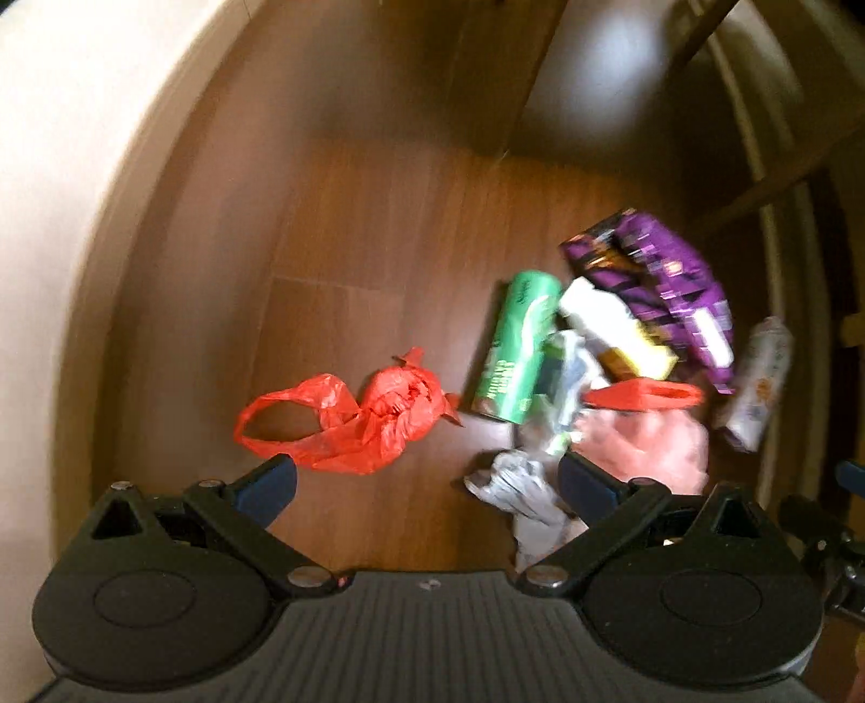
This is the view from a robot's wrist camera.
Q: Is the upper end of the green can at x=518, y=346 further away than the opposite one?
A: yes
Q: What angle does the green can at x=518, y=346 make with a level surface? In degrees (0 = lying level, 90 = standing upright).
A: 1 deg
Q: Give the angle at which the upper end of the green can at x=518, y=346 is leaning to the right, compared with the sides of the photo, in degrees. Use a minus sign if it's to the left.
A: 16
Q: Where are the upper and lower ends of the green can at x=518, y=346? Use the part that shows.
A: x=539, y=270 and x=495, y=421
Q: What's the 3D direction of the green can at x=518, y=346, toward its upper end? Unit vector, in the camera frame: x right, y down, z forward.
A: x=0.30, y=-0.95, z=0.07
